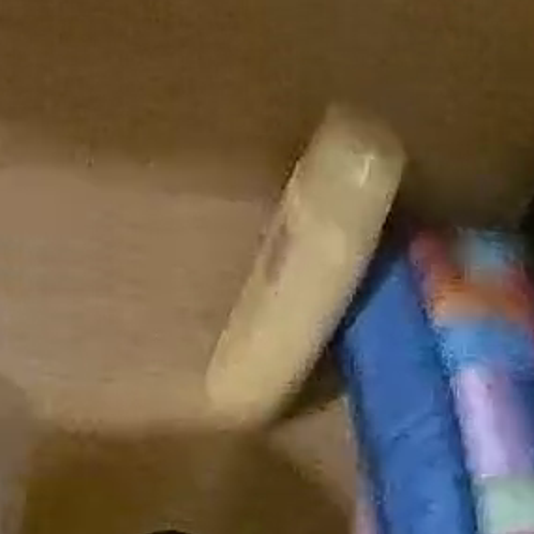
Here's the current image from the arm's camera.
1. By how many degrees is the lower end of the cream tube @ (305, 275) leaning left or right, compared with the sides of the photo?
left by 25°
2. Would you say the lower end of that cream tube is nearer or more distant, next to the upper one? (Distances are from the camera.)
more distant
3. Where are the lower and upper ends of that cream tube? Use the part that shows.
(227, 427) and (372, 119)
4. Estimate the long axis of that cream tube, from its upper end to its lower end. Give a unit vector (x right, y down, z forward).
x=-0.34, y=0.74, z=0.58
